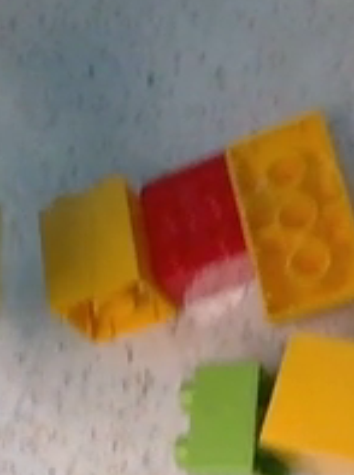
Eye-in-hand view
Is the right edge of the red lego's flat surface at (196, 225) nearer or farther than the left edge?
nearer
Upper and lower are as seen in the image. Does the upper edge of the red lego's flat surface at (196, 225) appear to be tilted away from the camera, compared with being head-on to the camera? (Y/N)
Y
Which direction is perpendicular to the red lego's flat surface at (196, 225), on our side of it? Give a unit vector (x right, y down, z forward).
[-0.38, -0.44, -0.82]
